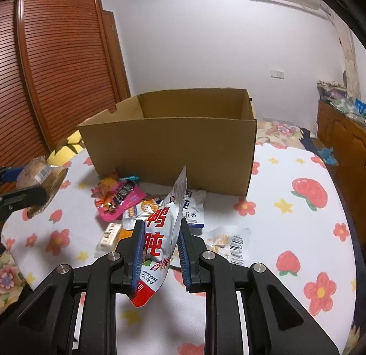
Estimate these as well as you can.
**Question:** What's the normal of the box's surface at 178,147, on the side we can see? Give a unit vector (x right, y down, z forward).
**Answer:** (-0.31, 0.64, -0.70)

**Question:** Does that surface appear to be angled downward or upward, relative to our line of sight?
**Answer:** down

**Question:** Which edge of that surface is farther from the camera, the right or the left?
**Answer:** left

